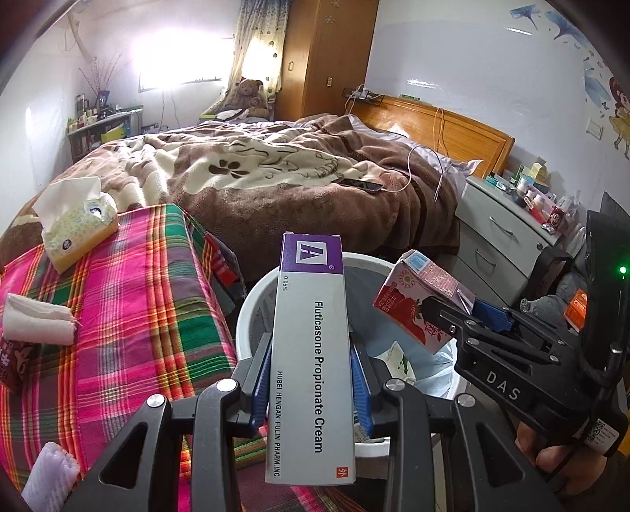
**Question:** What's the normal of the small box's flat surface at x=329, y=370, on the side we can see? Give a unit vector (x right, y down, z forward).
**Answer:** x=0.10, y=-0.67, z=-0.74

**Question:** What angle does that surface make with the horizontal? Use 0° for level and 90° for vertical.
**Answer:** 11 deg

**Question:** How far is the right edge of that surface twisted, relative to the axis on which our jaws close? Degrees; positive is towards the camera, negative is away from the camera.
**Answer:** -4

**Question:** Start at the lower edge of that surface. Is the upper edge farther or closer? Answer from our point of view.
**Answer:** farther

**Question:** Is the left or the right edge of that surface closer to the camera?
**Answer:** the left edge

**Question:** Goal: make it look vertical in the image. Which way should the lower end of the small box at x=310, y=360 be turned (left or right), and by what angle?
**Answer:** 0 deg

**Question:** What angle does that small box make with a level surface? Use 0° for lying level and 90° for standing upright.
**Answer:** 11 deg

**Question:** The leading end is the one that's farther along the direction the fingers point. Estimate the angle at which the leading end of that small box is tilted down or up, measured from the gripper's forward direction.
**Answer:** 38 deg up

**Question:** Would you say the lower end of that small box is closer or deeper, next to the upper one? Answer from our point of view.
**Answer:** closer

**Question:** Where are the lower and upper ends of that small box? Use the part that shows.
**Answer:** x=311, y=485 and x=309, y=233

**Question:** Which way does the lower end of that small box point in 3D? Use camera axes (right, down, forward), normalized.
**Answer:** x=0.02, y=0.74, z=-0.67

